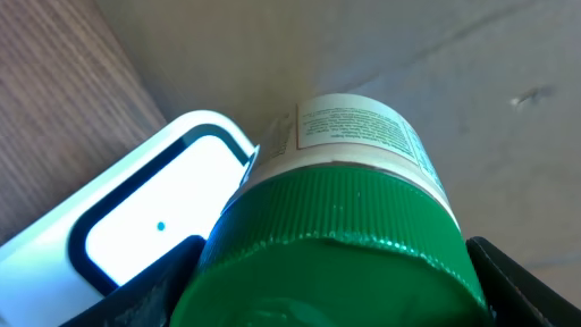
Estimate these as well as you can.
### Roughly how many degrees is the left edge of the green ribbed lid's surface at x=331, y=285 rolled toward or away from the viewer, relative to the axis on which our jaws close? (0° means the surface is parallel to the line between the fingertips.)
Toward by 1°

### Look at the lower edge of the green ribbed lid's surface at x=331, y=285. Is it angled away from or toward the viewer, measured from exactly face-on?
Away

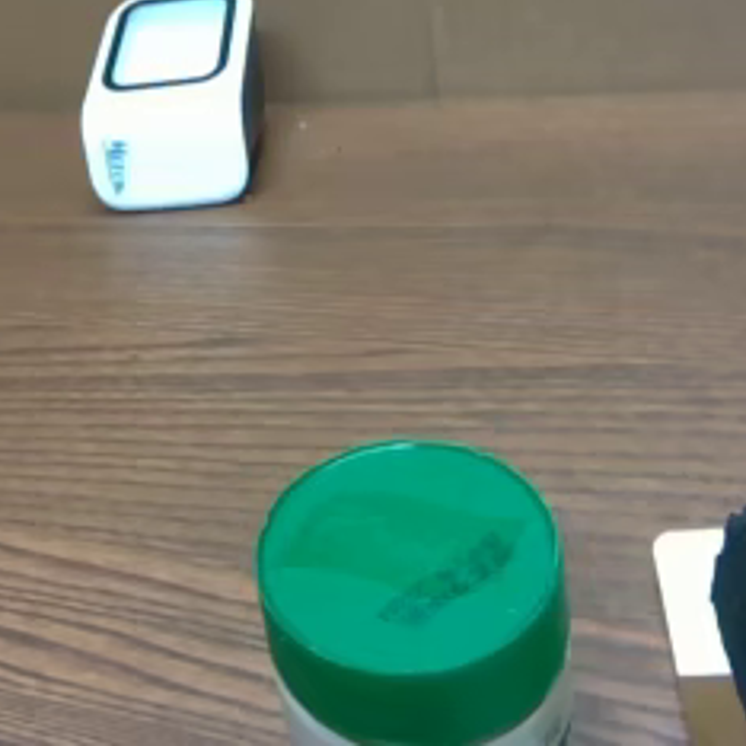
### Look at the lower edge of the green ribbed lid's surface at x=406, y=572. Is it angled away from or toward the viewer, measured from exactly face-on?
Toward

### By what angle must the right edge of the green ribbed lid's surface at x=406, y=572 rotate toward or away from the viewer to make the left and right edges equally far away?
Turn it away from the viewer by 6°

